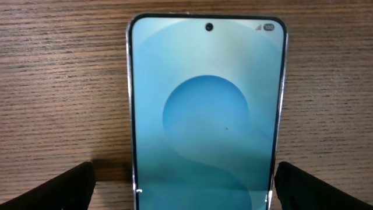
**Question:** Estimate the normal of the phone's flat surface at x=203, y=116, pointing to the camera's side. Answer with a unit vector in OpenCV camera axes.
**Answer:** (0.04, 0.17, -0.98)

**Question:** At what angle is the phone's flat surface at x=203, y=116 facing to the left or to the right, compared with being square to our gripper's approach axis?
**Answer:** 3 degrees to the right.

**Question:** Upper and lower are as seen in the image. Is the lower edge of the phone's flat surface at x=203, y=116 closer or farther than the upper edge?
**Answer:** Farther.

